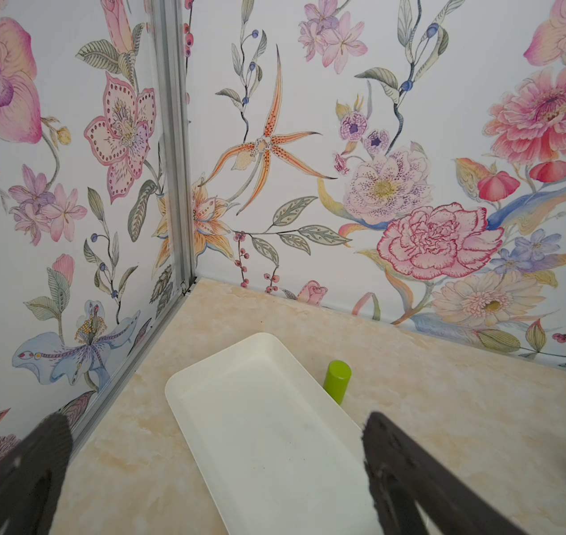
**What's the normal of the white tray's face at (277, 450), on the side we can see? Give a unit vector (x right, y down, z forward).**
(0.11, -0.83, -0.55)

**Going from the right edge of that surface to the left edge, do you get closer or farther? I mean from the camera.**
closer

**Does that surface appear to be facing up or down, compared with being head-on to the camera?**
up

